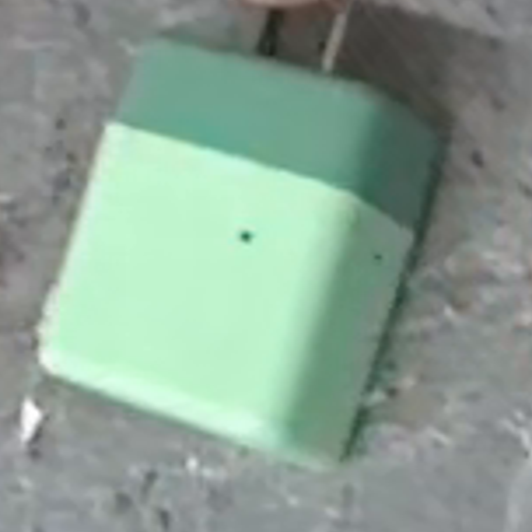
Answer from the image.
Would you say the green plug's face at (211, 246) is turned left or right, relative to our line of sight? left
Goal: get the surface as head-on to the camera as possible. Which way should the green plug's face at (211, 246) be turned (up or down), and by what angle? turn it 18 degrees down
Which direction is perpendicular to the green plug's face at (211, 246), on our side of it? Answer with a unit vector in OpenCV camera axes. (-0.45, -0.27, -0.85)
